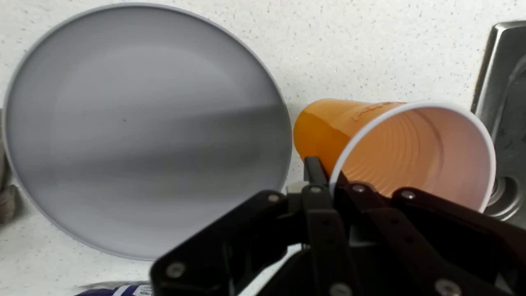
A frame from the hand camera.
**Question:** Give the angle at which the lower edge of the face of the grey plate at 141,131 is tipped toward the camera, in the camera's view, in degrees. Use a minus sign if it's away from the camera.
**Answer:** -20

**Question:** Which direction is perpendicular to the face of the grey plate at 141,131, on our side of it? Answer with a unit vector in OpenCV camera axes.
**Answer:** [0.15, 0.38, -0.91]

